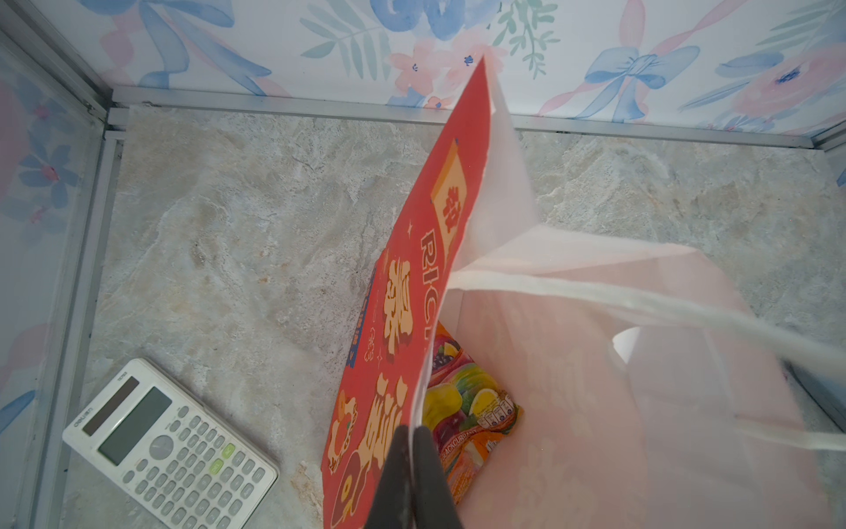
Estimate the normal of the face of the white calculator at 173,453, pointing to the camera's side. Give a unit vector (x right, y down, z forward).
(0.20, -0.27, -0.94)
